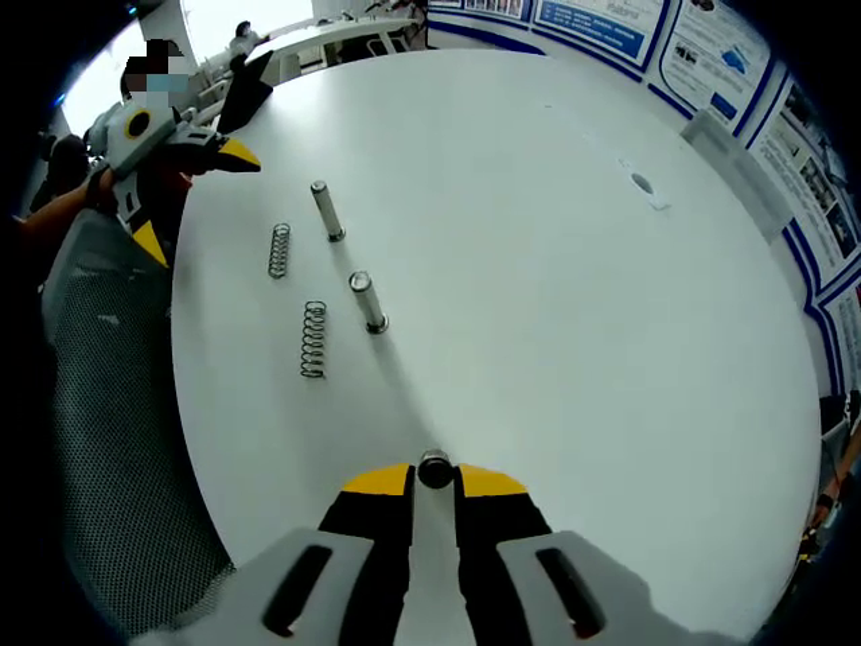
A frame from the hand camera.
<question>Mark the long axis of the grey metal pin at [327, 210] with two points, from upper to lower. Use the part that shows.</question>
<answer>[316, 180] and [338, 240]</answer>
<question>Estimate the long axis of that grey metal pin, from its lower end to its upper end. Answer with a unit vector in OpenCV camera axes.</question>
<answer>x=0.02, y=-0.37, z=-0.93</answer>
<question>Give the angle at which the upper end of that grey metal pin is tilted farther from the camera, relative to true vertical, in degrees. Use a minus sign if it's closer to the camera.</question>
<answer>-1</answer>
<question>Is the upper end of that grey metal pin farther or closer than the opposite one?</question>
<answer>closer</answer>
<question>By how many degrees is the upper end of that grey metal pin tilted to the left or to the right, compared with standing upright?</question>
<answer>0 degrees</answer>
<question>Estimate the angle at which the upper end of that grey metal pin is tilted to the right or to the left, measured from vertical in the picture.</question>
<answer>left by 21 degrees</answer>
